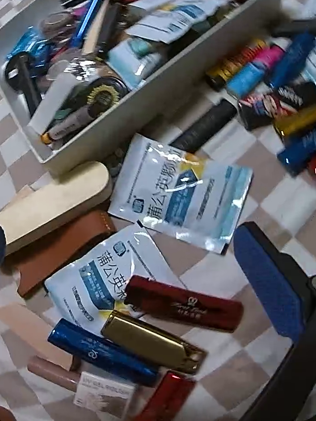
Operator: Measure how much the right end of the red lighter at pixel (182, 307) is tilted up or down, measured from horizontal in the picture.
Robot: Down by 16°.
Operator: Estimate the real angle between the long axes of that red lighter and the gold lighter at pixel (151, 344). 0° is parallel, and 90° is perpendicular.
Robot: 9°.
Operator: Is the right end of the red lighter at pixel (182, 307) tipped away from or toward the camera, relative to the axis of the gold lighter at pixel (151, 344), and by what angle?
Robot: Away from the camera by 2°.
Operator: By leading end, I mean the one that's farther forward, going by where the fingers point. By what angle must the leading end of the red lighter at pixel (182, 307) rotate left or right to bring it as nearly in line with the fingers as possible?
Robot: Turn it right by 70°.
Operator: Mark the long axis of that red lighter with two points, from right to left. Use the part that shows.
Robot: (240, 320) and (125, 288)
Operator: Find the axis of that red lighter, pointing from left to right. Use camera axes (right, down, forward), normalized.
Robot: x=0.95, y=0.30, z=-0.07
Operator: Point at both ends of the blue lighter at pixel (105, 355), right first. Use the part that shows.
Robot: (157, 379) and (54, 326)
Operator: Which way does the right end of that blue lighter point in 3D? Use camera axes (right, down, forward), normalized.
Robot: x=0.91, y=0.40, z=-0.12
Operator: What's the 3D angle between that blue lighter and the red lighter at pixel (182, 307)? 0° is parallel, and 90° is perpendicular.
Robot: 7°.
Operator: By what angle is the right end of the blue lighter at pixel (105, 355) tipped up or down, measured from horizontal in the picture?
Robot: Down by 27°.
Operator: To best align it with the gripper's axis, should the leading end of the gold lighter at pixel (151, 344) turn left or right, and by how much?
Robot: Turn it right by 62°.
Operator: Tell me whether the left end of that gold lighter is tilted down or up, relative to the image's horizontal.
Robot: Up.
